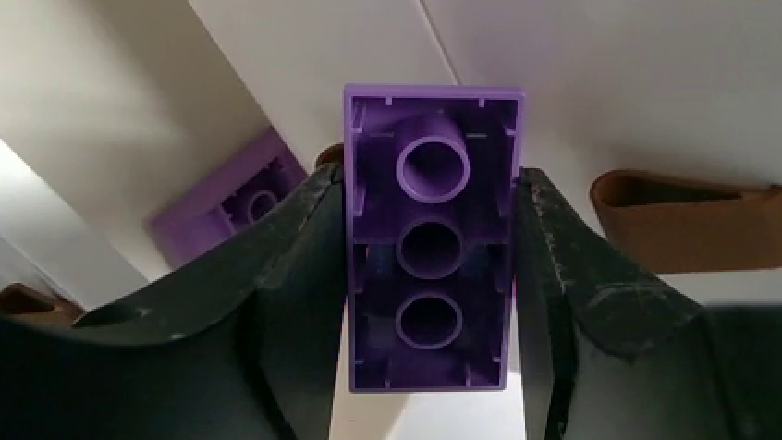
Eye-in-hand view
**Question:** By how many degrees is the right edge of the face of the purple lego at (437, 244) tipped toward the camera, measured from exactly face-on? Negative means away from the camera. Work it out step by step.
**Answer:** Normal (right, down, forward): [-0.05, 0.34, -0.94]
Result: 0

